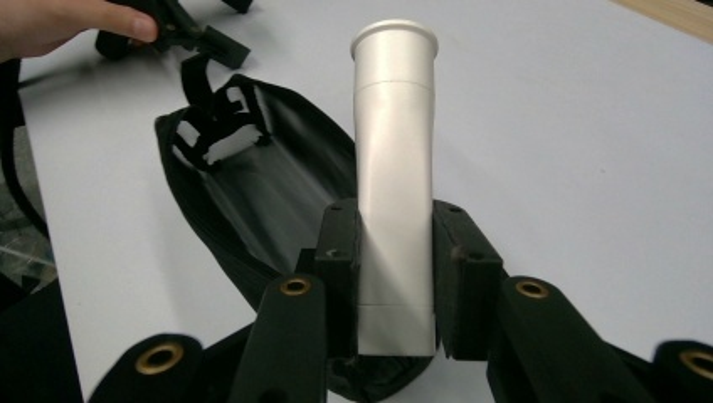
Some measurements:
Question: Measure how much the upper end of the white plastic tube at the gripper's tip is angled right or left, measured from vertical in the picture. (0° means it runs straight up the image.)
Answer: 1 degree left

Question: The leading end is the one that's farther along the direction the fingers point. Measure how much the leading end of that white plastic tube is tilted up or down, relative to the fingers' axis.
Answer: 60 degrees up

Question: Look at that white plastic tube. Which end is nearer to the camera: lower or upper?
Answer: lower

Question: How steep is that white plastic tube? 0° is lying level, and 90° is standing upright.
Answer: 21 degrees

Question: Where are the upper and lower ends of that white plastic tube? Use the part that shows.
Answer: (395, 20) and (400, 356)

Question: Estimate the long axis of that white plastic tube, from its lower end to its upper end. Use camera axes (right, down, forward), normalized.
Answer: x=0.01, y=-0.98, z=0.21

